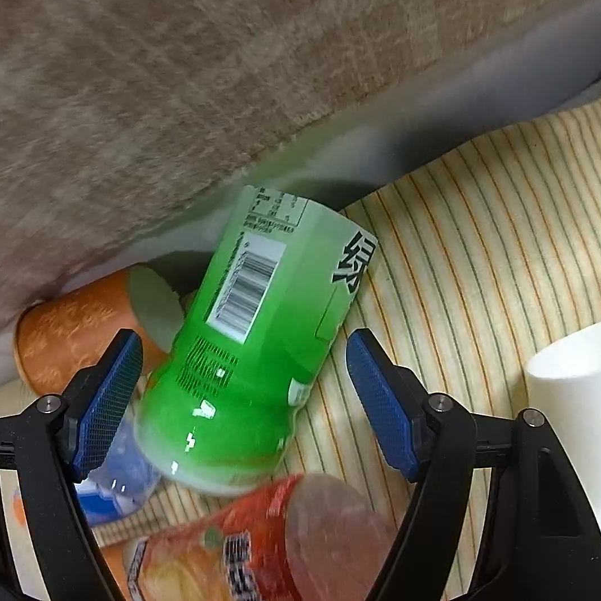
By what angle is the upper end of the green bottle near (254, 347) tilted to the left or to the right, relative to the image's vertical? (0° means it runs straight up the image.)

To the right by 24 degrees

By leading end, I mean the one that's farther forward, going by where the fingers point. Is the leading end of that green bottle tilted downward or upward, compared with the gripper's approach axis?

Upward

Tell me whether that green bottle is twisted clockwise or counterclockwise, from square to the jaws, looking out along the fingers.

Clockwise

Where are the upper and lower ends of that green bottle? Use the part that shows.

(315, 201) and (186, 487)

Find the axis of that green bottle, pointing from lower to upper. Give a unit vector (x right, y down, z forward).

[0.38, -0.92, 0.04]

